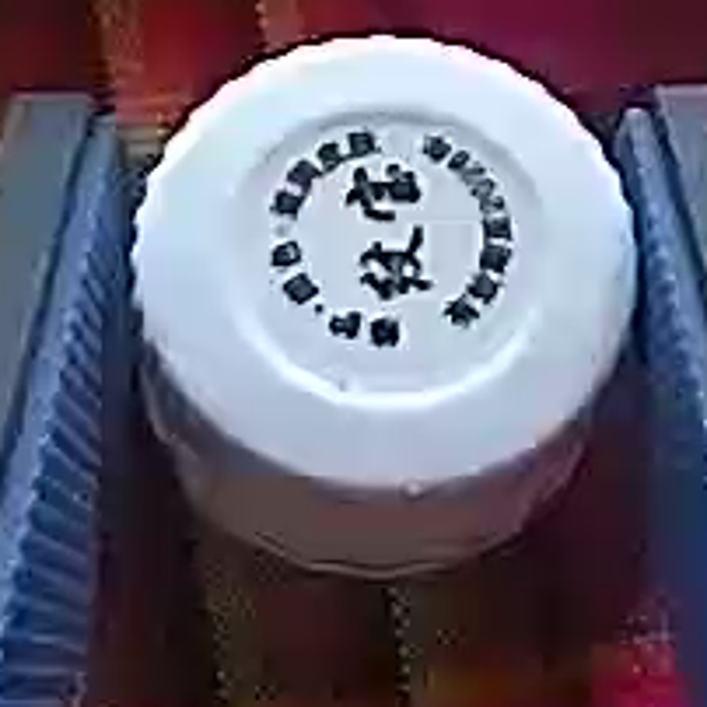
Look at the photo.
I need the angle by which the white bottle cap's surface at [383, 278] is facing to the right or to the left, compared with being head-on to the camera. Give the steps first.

Normal (right, down, forward): [0.02, -0.28, -0.96]
Result: 2 deg right

